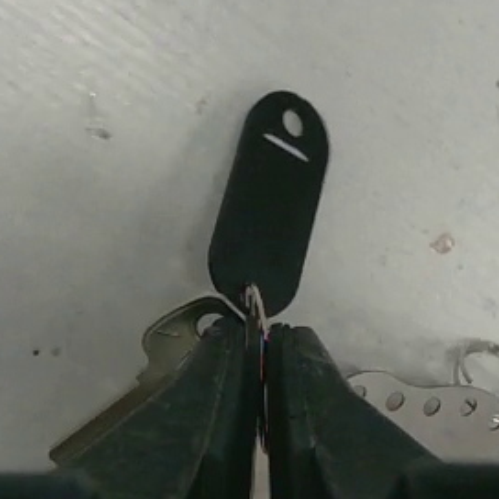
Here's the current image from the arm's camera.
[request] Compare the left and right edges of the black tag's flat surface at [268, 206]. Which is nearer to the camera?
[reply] the left edge
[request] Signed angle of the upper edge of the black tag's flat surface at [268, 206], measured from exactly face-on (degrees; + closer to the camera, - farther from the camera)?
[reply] 3
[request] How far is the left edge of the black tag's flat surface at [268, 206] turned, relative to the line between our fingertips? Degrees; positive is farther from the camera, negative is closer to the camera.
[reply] -17
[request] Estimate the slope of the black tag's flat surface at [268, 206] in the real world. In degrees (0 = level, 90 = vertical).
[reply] 2°
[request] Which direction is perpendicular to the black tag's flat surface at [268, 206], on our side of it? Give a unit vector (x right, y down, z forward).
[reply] x=0.26, y=0.10, z=-0.96
